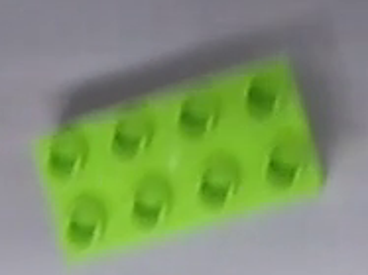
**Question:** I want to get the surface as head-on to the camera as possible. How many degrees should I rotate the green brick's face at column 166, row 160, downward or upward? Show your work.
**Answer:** Normal (right, down, forward): x=-0.18, y=-0.01, z=-0.98
Result: turn it up by 1 deg

